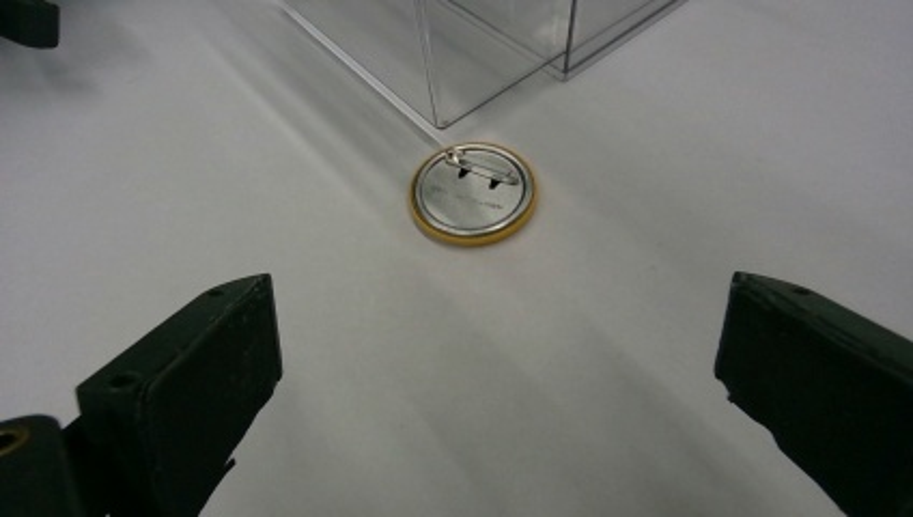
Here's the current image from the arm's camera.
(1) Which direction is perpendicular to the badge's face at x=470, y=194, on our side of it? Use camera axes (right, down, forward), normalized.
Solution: (-0.08, -0.53, -0.84)
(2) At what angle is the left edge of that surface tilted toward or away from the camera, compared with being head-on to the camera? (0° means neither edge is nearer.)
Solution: Away by 4°
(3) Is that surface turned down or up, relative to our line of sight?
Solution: Up
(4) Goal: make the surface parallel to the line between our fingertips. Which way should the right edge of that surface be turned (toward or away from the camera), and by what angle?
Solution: Turn it away from the camera by 5°
